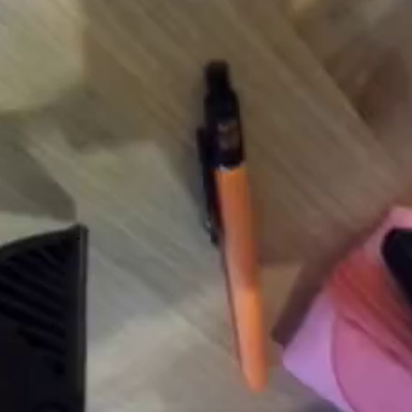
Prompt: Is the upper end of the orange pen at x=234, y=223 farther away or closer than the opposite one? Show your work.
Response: Ends: upper x=210, y=63; lower x=258, y=389
Axis, lower to upper (right, down, forward): (-0.13, -0.77, -0.63)
Result: closer

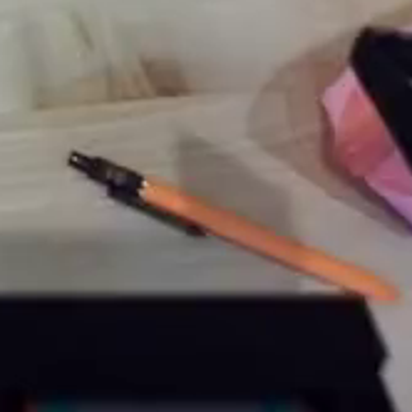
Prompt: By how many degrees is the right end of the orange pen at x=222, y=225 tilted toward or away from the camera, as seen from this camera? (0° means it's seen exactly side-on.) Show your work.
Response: Ends: right x=398, y=296; left x=67, y=163
Axis, left to right (right, down, forward): (0.91, 0.34, 0.23)
Result: 15° away

